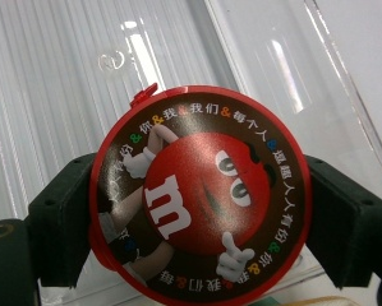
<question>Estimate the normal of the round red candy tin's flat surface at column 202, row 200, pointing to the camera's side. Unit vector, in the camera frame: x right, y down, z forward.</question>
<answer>[0.09, -0.09, -0.99]</answer>
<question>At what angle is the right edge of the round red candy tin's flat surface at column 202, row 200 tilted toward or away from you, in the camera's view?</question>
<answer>Away from me by 7°.</answer>
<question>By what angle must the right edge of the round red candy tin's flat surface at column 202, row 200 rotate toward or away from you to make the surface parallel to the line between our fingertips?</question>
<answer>0°.</answer>
